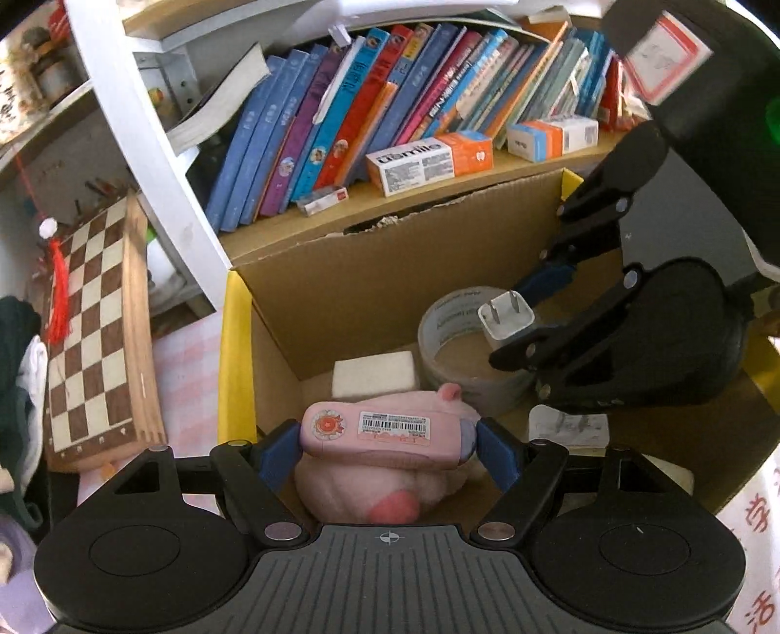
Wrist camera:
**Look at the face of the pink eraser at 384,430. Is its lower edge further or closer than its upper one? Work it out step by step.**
Normal (right, down, forward): (0.05, -0.64, -0.77)
Result: closer

